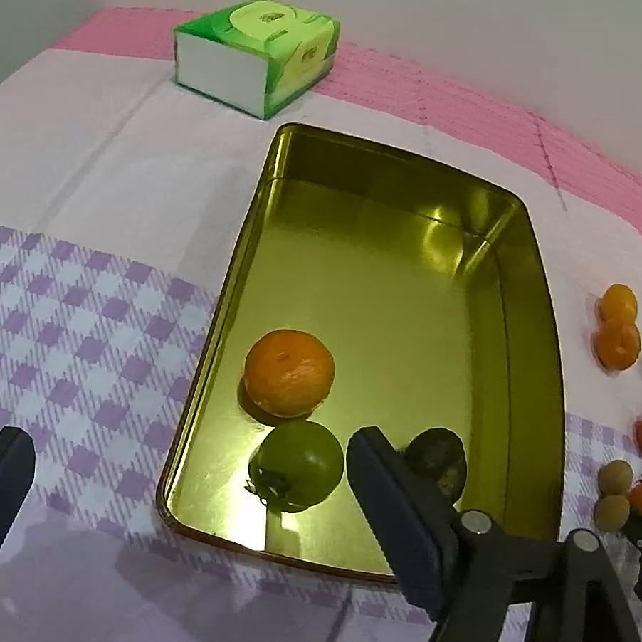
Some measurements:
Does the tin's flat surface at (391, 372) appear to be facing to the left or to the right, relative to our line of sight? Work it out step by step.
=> Normal (right, down, forward): x=0.25, y=-0.50, z=-0.83
Result: right
